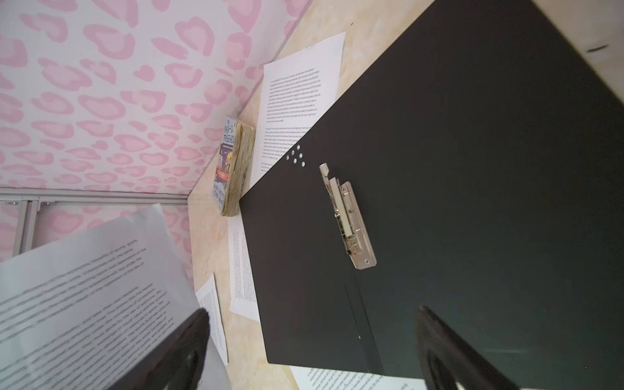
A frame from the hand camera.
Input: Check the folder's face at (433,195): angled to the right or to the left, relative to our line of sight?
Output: Left
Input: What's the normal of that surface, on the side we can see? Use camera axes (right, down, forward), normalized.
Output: (-0.72, -0.04, -0.69)
